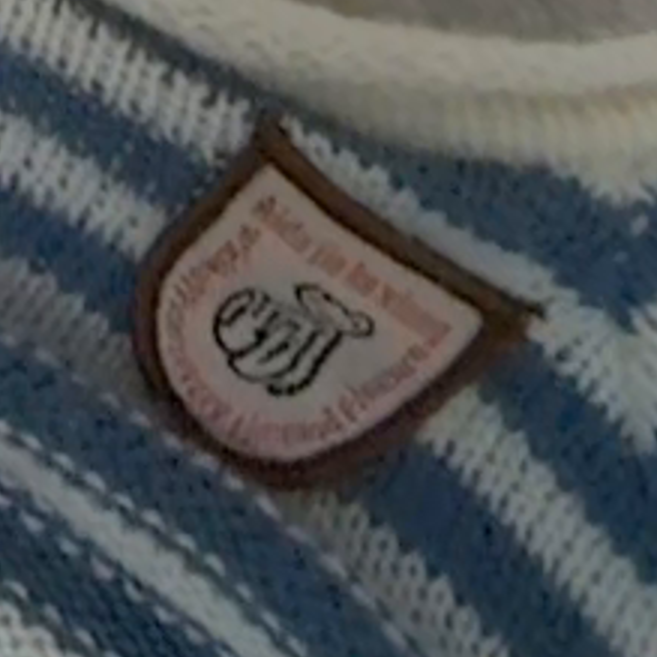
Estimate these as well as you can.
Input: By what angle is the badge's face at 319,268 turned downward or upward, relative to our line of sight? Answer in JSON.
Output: {"direction": "down", "degrees": 45}
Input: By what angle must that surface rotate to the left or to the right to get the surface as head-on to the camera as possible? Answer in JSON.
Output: {"turn": "right", "degrees": 7}
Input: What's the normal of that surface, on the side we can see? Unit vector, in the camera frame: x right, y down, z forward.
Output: [-0.08, 0.73, -0.68]
